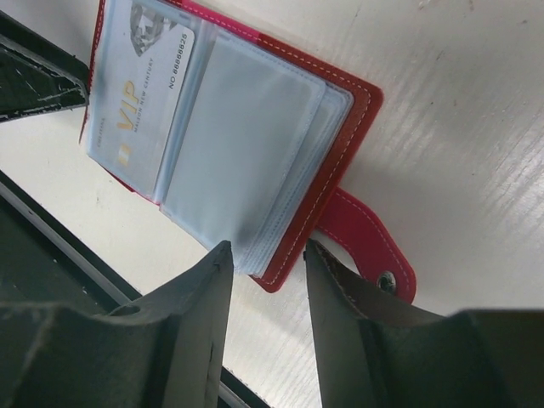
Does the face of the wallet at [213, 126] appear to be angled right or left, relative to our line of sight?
left
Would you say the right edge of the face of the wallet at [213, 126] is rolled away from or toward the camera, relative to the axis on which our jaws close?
toward
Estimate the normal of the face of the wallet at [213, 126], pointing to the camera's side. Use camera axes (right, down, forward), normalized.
(-0.47, 0.19, -0.86)
